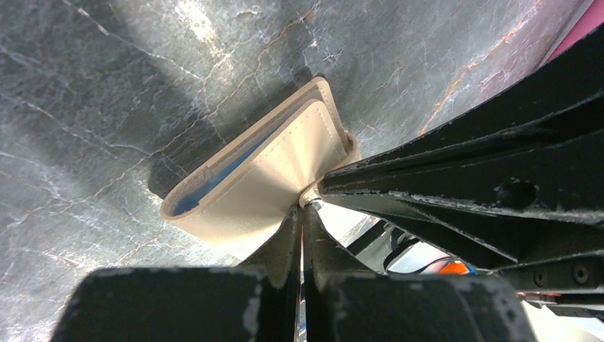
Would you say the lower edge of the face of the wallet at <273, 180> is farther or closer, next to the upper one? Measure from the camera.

Farther

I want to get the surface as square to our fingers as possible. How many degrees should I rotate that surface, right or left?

Turn it left by 34 deg

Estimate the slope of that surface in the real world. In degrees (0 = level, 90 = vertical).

2 deg

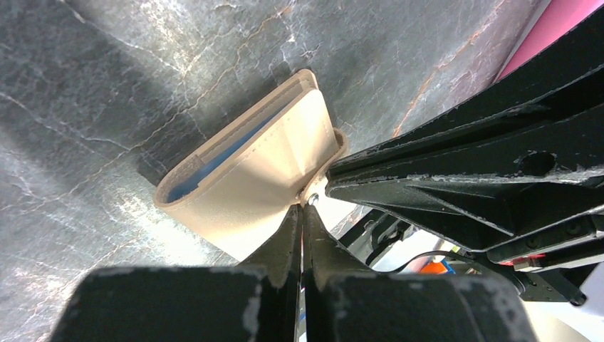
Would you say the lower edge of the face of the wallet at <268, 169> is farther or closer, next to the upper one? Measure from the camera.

Farther

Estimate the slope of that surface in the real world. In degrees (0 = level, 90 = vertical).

9 deg

